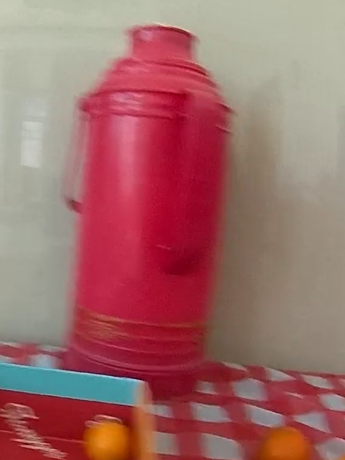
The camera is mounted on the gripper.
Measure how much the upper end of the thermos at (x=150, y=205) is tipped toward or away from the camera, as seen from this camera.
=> toward by 4 deg
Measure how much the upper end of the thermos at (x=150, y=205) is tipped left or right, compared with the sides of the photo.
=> right by 6 deg
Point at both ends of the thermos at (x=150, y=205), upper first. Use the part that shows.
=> (x=165, y=25) and (x=125, y=388)
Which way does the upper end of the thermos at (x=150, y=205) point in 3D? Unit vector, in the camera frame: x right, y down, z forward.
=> x=0.14, y=-0.99, z=-0.10
